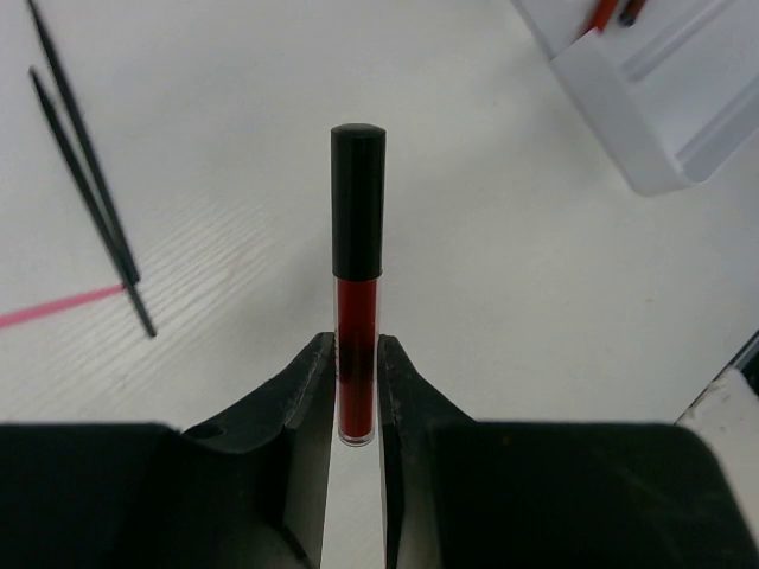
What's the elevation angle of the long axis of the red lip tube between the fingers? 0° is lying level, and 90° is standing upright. 32°.
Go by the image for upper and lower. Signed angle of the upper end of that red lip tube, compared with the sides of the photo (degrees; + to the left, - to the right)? 0
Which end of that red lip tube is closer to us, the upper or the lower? The upper end.
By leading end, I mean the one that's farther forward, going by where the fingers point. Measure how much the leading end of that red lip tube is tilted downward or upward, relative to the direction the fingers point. Upward by 72°.
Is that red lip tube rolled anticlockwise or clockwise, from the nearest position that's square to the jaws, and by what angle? Clockwise by 1°.
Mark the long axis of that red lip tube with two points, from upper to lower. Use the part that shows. (357,124) and (355,445)
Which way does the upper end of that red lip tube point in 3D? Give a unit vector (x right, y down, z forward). (0.03, -0.85, -0.53)
